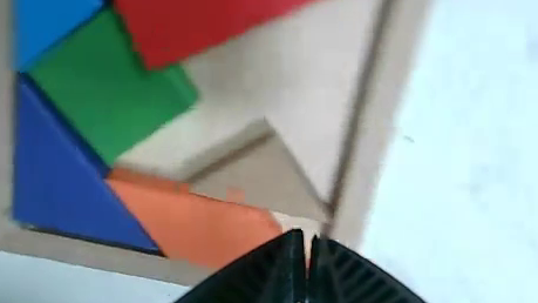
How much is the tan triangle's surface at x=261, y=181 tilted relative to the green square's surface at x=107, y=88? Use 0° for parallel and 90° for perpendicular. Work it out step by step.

Normal (right, down, forward): x=-0.04, y=0.31, z=-0.95
Other normal: x=-0.15, y=0.40, z=-0.91
Result: 8 deg

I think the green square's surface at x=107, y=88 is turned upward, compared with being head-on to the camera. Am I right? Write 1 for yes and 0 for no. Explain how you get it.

Normal (right, down, forward): x=-0.15, y=0.40, z=-0.91
Result: 0

